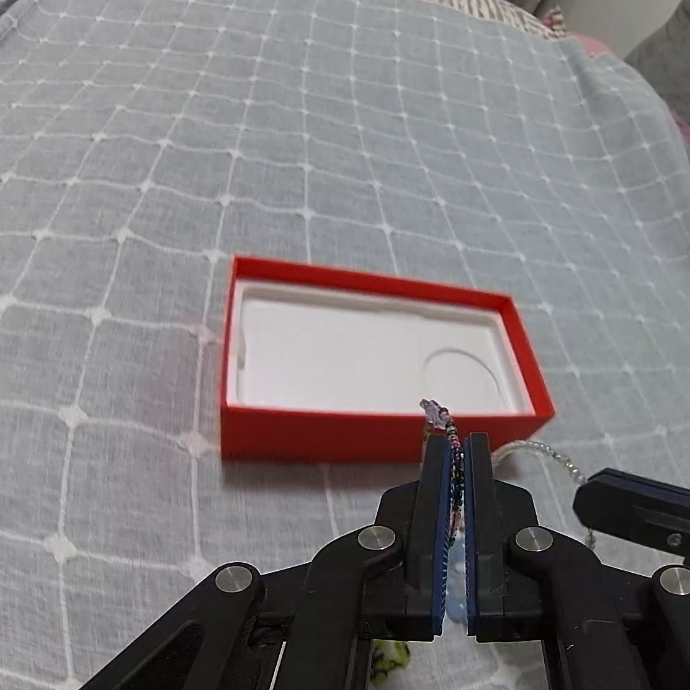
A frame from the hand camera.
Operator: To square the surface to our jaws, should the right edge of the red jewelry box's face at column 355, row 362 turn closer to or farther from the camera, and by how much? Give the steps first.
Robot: Normal (right, down, forward): [0.28, -0.54, -0.80]
Line between the fingertips: [0.97, 0.01, -0.24]
Result: Turn it closer to the camera by 27°.
